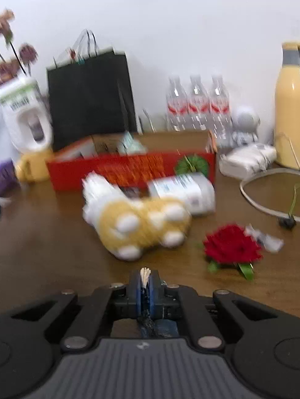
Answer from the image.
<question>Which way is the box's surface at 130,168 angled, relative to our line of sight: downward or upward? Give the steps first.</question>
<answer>Normal (right, down, forward): [-0.20, 0.49, -0.85]
Result: Down.</answer>
